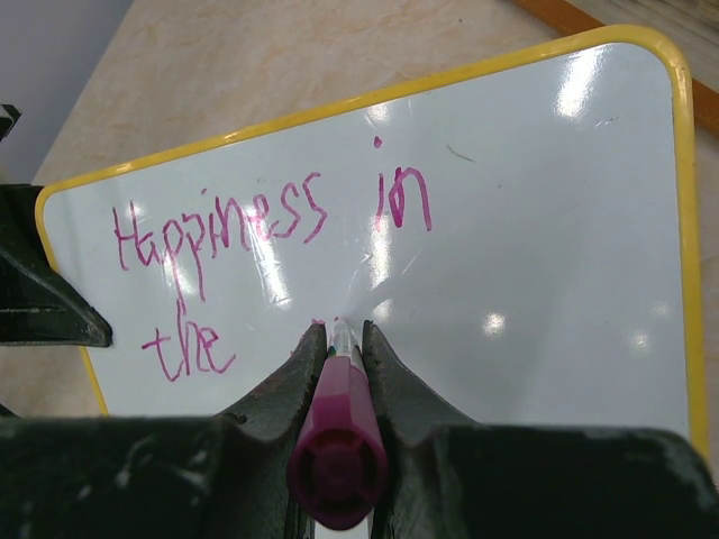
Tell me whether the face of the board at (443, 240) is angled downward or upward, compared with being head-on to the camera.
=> Down.
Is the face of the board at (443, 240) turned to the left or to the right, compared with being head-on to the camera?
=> Left.
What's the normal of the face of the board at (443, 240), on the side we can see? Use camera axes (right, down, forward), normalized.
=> x=-0.36, y=0.23, z=-0.90
